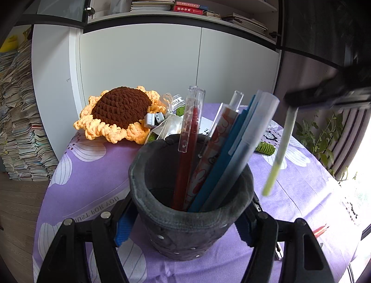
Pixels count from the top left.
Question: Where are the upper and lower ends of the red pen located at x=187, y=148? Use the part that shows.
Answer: x=197, y=86 and x=177, y=210

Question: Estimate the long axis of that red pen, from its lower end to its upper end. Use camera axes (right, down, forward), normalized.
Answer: x=0.16, y=-0.98, z=0.07

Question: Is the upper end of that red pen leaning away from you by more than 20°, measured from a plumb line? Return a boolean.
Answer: True

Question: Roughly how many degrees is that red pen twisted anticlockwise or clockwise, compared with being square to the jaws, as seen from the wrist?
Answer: 9° clockwise.

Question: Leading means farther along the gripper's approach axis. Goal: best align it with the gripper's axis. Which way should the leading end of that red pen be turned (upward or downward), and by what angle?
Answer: Turn it 74° downward.

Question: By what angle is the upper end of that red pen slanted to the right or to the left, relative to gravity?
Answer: 4° to the right.

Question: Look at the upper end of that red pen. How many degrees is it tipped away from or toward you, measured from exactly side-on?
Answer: 2° away from me.

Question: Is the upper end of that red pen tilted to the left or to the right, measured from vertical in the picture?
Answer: To the right.

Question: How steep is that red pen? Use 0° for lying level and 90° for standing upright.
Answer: 52°.

